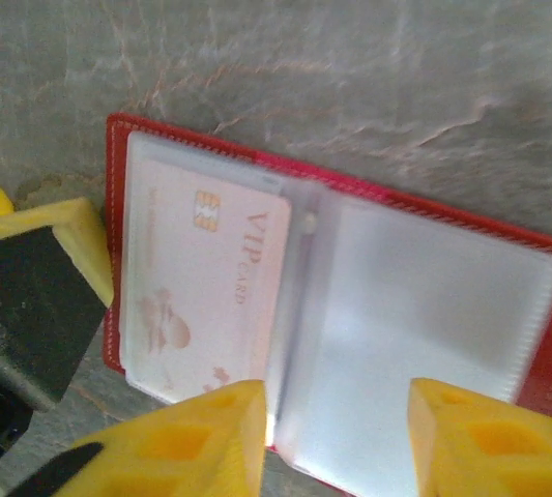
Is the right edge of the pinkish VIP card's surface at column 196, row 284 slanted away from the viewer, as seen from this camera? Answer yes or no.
No.
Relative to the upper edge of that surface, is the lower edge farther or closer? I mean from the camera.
Farther.
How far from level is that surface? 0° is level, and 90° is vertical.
3 degrees.
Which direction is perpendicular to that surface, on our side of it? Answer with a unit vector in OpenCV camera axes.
x=-0.50, y=0.21, z=-0.84
